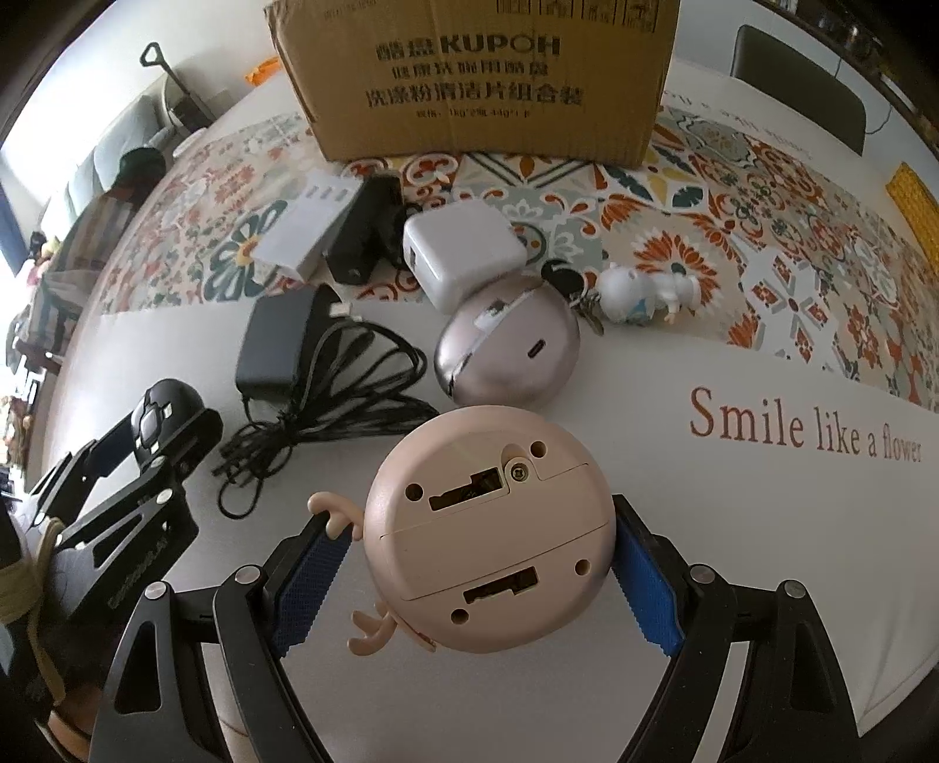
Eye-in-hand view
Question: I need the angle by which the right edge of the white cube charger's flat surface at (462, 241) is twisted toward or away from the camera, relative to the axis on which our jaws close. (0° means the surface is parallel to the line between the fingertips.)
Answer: Away by 7°

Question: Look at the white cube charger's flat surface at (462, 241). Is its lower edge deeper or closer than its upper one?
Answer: Closer

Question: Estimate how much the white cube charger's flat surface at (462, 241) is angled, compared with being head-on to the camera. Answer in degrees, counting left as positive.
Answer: -7

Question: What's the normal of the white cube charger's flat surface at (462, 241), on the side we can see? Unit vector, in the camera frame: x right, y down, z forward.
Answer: x=0.12, y=-0.29, z=-0.95

